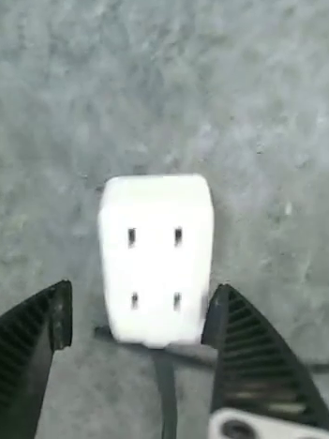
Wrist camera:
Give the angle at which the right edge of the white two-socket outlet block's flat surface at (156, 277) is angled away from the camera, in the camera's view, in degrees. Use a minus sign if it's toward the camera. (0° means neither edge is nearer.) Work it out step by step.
Normal (right, down, forward): [0.06, 0.43, -0.90]
Result: 3
